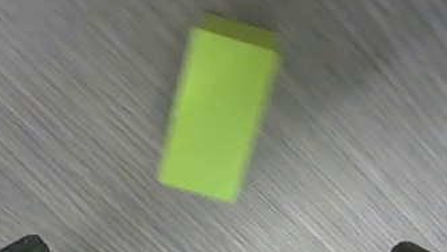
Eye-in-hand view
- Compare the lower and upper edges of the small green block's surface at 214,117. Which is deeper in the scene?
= lower
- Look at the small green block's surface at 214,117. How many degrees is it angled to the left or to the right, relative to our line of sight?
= left by 6°
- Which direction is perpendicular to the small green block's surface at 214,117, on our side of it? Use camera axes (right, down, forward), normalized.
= [-0.09, 0.32, -0.94]
